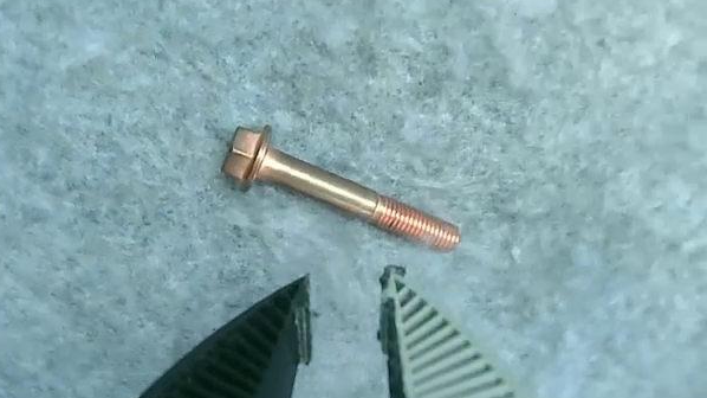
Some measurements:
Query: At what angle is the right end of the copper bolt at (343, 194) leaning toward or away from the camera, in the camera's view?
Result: 17 degrees away
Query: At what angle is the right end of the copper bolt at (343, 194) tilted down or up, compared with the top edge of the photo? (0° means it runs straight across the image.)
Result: 23 degrees down
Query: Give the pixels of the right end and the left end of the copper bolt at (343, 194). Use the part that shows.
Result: (458, 243) and (229, 145)
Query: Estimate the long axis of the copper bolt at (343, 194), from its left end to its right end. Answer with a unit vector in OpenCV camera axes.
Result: (0.88, 0.38, 0.30)
